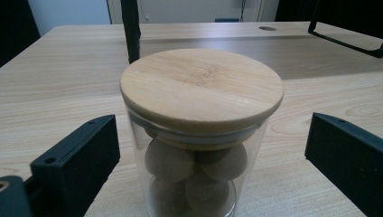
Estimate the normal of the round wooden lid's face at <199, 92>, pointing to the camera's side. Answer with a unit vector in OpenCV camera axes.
x=0.03, y=-0.82, z=-0.57
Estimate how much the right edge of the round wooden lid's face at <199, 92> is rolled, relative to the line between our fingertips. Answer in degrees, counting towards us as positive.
-2
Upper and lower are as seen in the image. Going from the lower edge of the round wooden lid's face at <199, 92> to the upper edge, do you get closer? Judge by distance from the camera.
no
